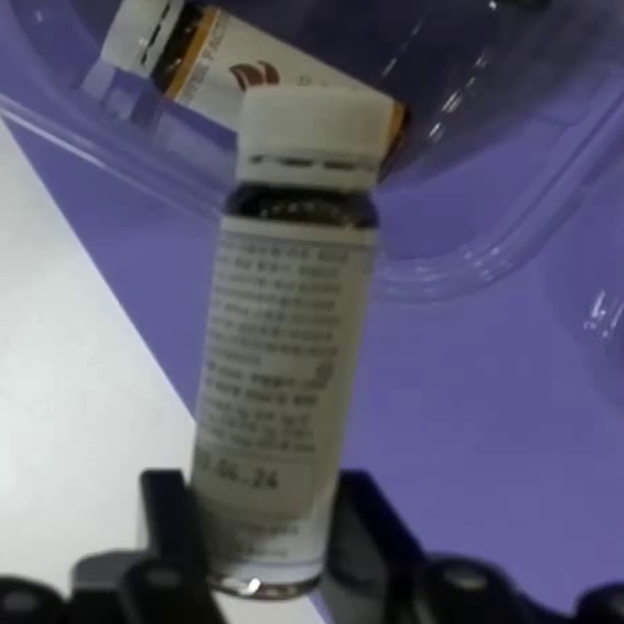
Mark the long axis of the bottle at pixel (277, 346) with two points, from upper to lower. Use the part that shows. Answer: (307, 80) and (249, 598)
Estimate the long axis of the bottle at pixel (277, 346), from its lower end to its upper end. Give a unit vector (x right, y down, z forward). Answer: (0.10, -0.99, -0.04)
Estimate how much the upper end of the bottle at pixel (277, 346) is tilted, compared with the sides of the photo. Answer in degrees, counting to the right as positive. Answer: 6
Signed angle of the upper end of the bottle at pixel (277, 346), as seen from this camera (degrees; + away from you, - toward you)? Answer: -5
